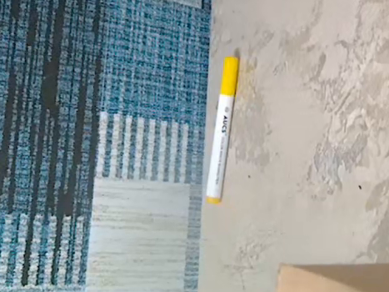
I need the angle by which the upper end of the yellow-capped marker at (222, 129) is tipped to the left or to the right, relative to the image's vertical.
right by 8 degrees

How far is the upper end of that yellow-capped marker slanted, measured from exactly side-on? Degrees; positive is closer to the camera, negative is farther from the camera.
6

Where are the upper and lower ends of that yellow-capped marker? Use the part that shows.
(232, 55) and (212, 203)

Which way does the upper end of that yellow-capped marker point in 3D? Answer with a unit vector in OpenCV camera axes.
[0.14, -0.98, -0.13]

